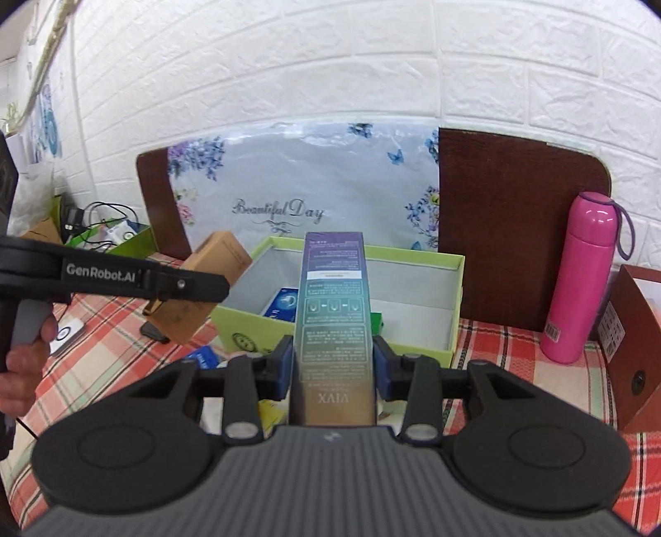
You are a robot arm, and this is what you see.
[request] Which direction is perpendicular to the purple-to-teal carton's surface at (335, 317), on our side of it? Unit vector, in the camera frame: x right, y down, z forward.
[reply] x=-0.06, y=-0.73, z=-0.68
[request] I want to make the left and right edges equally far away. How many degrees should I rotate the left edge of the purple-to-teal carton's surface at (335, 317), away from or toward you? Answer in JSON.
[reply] {"turn": "toward", "degrees": 3}
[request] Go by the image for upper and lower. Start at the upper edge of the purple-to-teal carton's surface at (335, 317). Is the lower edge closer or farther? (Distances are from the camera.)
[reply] closer
